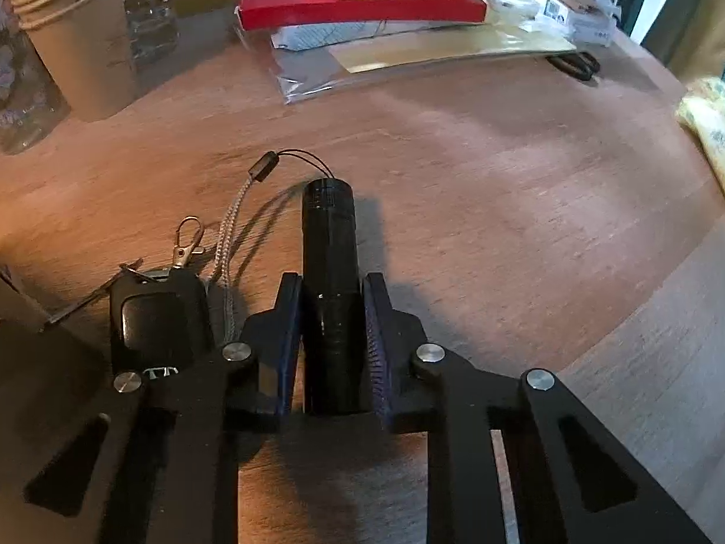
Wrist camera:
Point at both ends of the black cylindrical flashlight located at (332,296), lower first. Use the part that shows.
(337,415) and (326,176)
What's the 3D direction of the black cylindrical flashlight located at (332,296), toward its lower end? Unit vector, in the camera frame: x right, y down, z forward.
[0.09, 0.89, -0.45]
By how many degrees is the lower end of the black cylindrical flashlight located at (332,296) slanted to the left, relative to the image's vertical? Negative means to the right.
-3
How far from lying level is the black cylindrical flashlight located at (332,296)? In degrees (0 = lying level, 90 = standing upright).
1 degree
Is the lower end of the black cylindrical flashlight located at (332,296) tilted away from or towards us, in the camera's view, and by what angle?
26 degrees towards
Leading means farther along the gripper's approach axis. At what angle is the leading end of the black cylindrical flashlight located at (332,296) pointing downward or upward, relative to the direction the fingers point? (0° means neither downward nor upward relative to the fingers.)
35 degrees up
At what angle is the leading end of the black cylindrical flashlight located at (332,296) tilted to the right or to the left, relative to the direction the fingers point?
3 degrees left
